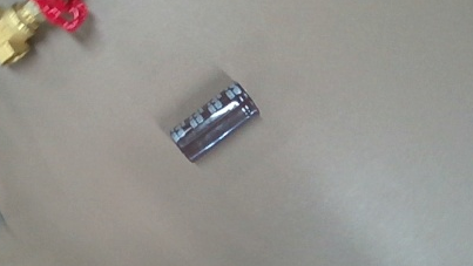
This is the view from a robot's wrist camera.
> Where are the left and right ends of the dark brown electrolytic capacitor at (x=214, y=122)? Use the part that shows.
(x=180, y=148) and (x=249, y=95)
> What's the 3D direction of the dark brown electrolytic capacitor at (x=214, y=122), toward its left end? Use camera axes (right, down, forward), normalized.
(-0.79, 0.61, 0.01)
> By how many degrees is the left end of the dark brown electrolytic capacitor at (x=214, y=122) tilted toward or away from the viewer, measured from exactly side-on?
away from the viewer by 2 degrees
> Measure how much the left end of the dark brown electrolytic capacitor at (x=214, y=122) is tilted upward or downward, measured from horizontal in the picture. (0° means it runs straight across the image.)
downward by 38 degrees
